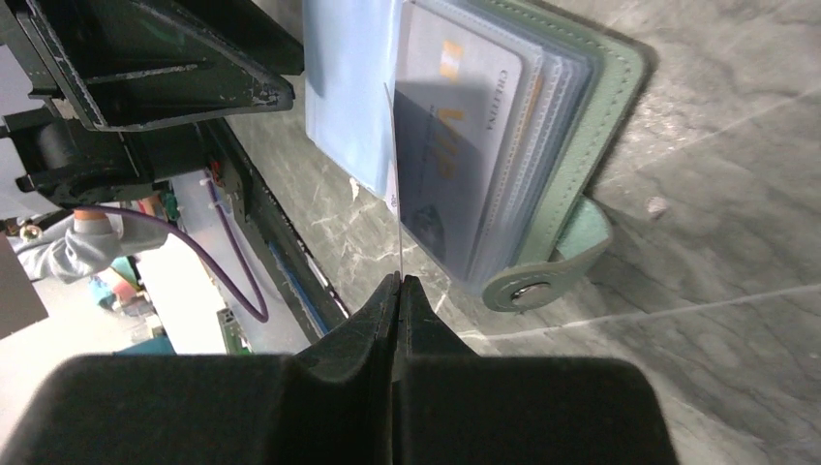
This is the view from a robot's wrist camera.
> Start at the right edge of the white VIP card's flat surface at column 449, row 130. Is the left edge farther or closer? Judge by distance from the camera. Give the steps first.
Normal (right, down, forward): [-0.81, 0.33, -0.50]
Result: Farther
